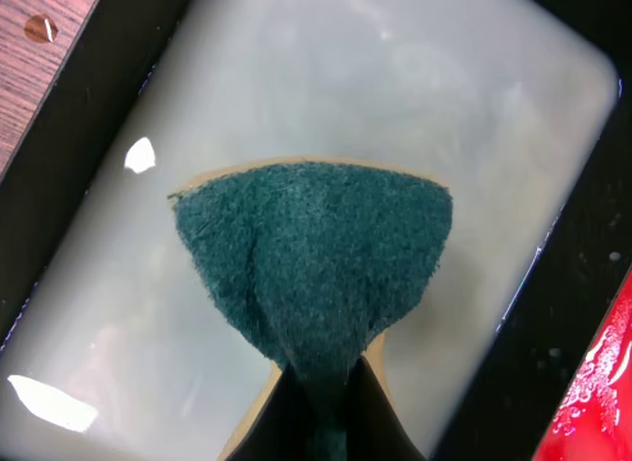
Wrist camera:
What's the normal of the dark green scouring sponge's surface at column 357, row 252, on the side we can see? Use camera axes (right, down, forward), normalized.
(0.09, -0.02, -1.00)
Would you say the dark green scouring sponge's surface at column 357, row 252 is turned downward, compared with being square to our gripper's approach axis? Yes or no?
No
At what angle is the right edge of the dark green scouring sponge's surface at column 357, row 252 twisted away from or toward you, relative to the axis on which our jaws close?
7° away
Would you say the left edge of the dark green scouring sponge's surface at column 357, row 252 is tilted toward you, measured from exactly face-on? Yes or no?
Yes
